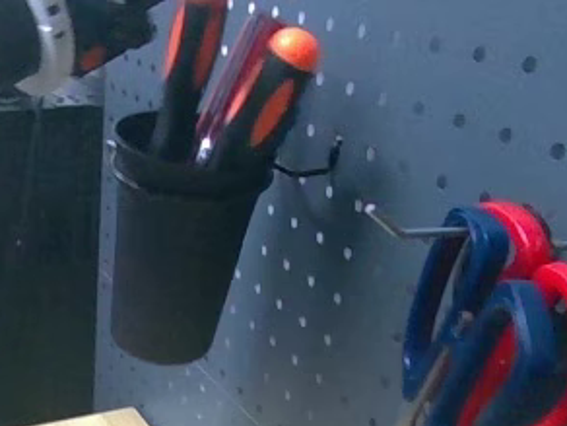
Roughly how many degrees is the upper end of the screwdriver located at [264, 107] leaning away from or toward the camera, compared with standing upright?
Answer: 8° toward
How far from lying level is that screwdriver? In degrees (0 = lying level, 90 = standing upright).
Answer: 66°
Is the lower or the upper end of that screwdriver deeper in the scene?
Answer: Lower
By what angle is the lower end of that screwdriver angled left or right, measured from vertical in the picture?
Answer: 28° left
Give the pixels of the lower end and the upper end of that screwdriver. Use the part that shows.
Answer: [226, 178] and [306, 31]
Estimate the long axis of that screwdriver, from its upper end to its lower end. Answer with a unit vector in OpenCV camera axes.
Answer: [-0.49, 0.79, 0.37]
